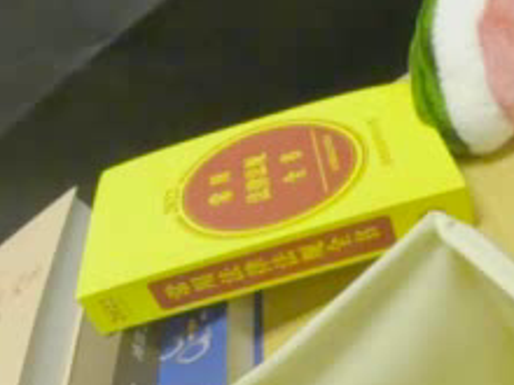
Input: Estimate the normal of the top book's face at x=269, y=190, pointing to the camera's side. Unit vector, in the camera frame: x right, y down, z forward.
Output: [-0.31, -0.73, -0.61]
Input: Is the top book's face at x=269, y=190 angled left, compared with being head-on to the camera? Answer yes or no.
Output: yes
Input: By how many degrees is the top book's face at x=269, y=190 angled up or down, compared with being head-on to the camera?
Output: 50° up
